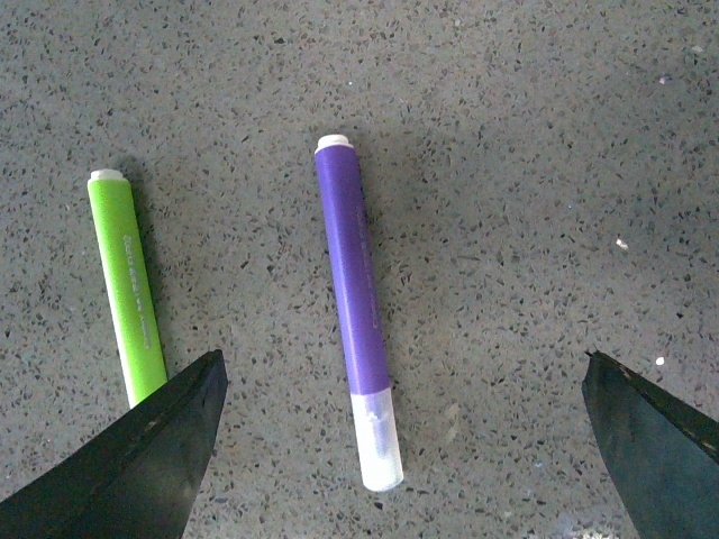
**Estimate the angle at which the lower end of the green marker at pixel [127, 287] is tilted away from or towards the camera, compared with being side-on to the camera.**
7 degrees towards.

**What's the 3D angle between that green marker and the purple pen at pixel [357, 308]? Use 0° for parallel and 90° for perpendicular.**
4 degrees.

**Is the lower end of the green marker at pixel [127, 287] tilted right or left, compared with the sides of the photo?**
Right.

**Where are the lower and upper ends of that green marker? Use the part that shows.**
[149, 402] and [106, 169]

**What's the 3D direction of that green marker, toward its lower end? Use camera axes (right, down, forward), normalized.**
[0.21, 0.98, -0.06]

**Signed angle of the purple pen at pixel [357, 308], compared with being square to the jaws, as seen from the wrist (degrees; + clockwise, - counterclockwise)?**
-11

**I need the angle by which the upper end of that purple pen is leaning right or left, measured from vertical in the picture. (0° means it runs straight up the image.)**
8 degrees left.

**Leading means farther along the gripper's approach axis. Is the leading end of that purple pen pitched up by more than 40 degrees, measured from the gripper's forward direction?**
Yes.

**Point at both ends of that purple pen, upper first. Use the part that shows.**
[332, 134] and [384, 490]

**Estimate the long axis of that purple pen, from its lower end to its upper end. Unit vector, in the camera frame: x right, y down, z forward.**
[-0.14, -0.99, 0.08]

